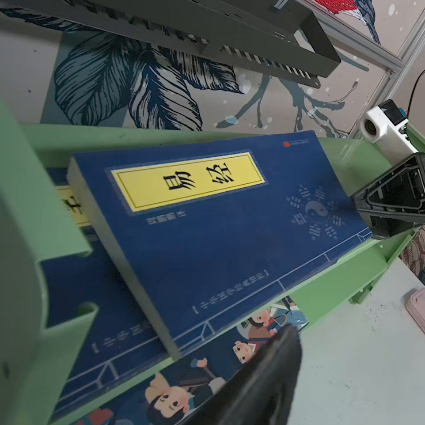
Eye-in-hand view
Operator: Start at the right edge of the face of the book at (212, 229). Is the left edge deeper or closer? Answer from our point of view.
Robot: Closer.
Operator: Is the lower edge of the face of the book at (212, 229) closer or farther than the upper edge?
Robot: Closer.
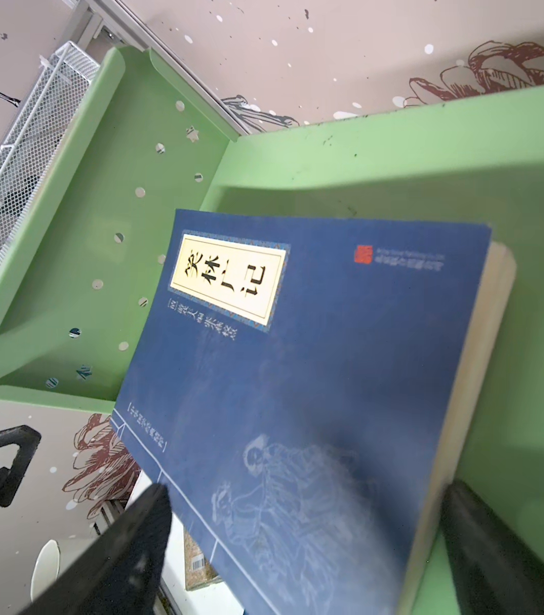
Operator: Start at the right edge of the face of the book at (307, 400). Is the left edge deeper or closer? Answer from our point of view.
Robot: Deeper.
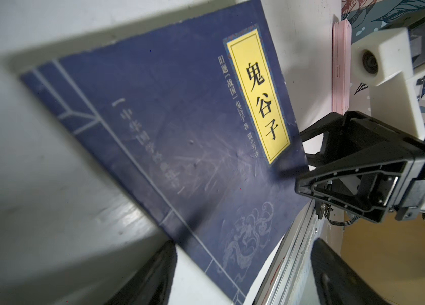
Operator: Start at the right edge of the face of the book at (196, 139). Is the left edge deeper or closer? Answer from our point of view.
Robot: Closer.
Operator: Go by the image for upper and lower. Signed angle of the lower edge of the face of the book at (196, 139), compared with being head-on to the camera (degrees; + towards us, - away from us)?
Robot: -6
